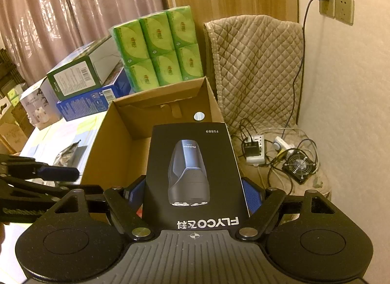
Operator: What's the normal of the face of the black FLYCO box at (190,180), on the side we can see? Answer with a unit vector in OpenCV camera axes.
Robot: x=-0.03, y=-0.72, z=-0.69
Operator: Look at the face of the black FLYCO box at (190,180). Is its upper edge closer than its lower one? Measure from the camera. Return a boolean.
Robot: false
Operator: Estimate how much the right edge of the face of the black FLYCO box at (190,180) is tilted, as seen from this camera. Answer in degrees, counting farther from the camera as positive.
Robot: -3
